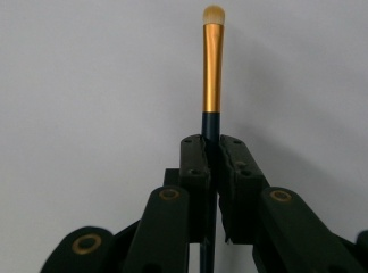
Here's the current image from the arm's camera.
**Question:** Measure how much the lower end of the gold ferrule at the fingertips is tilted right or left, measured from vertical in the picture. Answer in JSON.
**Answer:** {"direction": "left", "degrees": 1}

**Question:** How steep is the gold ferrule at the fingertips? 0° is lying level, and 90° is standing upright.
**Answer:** 16°

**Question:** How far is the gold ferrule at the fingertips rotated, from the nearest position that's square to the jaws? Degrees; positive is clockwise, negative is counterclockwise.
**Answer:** 0

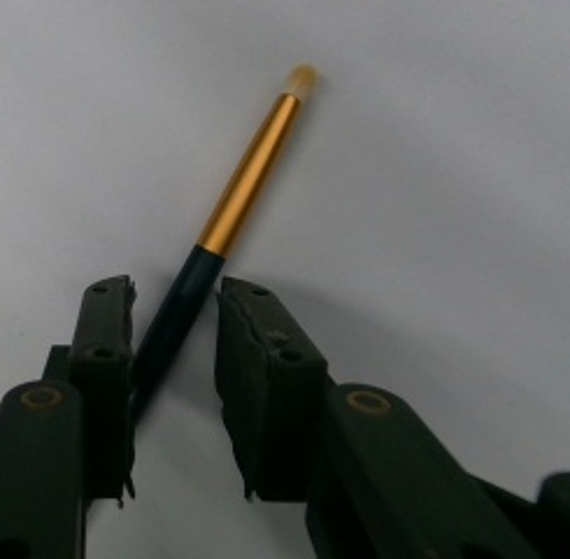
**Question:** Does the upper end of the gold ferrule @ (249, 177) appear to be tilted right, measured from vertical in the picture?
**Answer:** Yes

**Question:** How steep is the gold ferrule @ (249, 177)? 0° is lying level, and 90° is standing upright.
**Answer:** 0°

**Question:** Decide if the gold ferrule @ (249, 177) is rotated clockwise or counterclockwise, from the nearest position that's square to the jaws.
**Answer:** Clockwise

